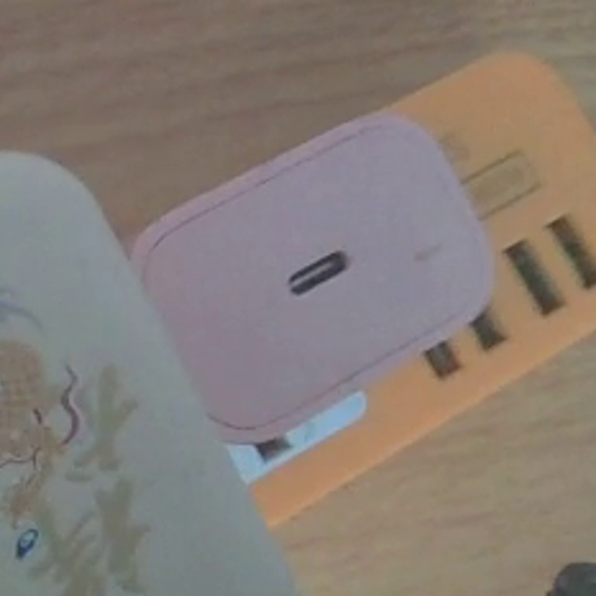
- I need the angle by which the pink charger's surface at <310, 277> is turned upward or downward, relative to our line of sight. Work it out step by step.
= Normal (right, down, forward): x=0.36, y=-0.13, z=-0.92
Result: 9 deg up.
